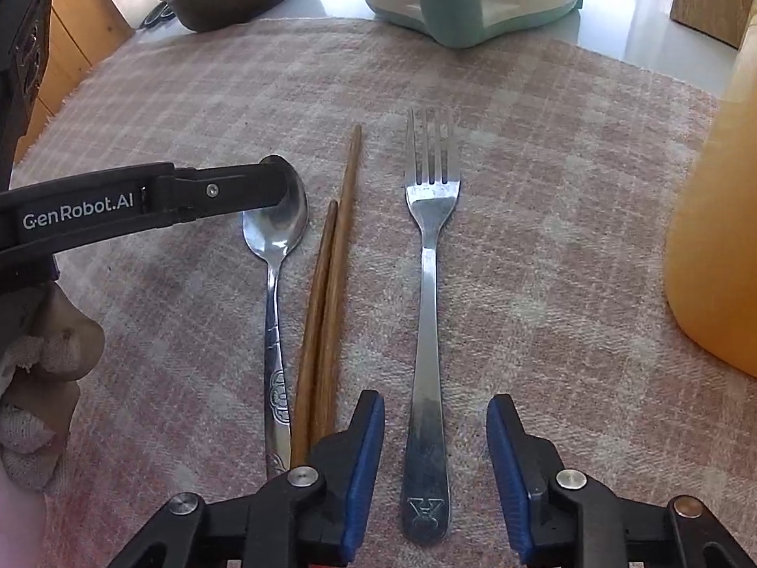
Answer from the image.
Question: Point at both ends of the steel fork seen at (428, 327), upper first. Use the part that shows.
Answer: (433, 109) and (423, 544)

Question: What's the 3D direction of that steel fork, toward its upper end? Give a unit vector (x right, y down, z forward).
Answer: (0.07, -0.91, 0.41)

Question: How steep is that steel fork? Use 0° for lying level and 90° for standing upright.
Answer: 0 degrees.

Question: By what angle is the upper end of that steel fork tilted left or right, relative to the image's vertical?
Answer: Right by 1 degree.

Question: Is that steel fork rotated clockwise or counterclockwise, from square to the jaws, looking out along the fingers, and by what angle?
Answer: Clockwise by 1 degree.

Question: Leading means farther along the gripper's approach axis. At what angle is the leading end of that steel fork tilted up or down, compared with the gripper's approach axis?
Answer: Up by 52 degrees.

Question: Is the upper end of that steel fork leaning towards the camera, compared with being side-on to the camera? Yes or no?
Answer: No.

